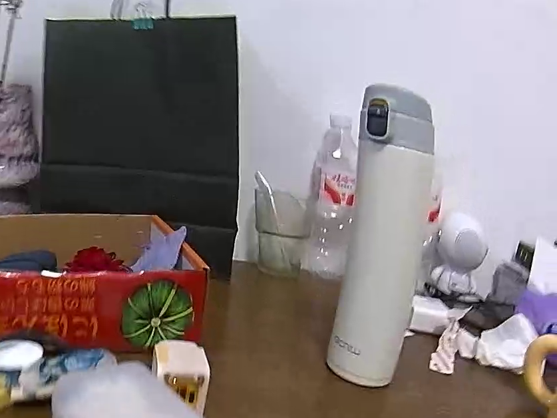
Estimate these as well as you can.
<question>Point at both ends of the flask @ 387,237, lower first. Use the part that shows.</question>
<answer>355,385 and 399,86</answer>
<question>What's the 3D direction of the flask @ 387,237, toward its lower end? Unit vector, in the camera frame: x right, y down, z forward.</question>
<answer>x=-0.12, y=0.98, z=0.16</answer>
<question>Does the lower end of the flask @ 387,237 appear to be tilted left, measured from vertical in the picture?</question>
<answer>yes</answer>
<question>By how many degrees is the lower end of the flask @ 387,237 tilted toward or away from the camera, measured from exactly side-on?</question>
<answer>away by 10°</answer>
